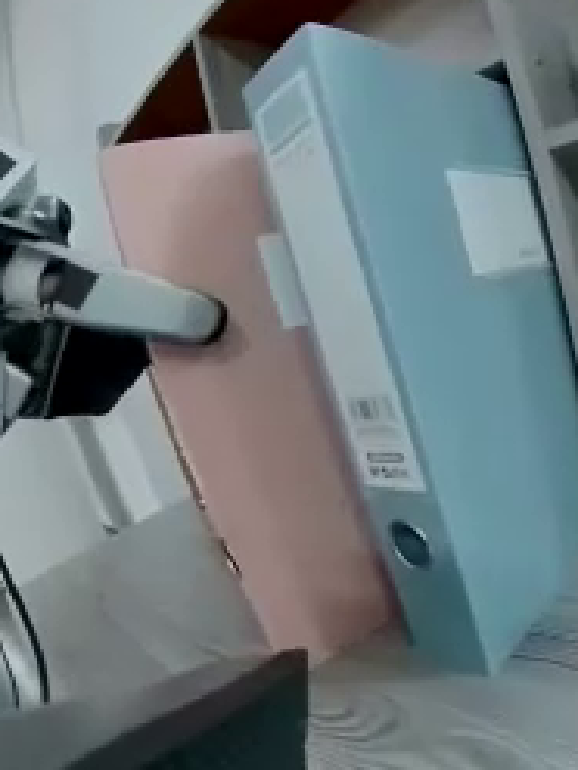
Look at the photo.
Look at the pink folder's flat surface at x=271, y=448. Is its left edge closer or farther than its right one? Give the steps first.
Normal (right, down, forward): (0.24, -0.01, -0.97)
Result: closer
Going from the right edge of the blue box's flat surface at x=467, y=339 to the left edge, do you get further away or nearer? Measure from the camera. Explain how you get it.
Normal (right, down, forward): (0.46, -0.09, -0.88)
Result: nearer
